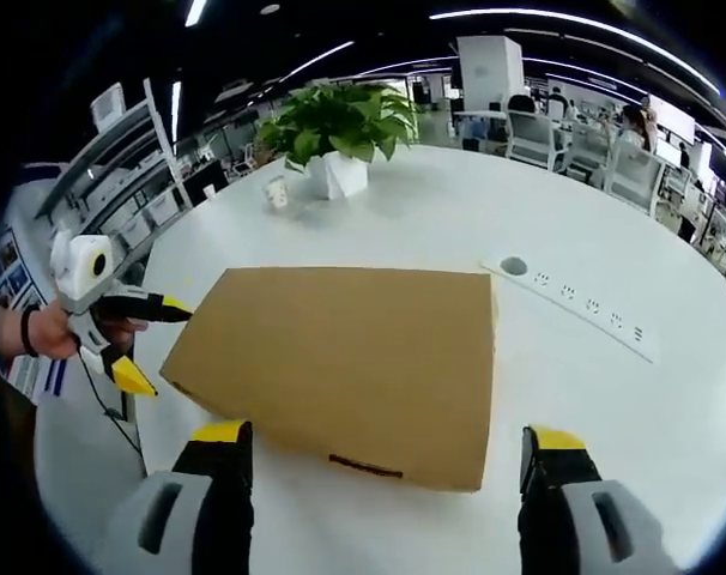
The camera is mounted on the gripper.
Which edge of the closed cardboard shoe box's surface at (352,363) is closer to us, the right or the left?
Right.
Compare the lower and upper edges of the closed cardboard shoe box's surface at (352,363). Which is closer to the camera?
Lower.
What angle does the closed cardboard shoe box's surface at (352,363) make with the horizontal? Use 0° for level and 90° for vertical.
1°.
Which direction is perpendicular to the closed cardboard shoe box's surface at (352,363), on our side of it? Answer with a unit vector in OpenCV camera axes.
(-0.22, -0.73, -0.65)
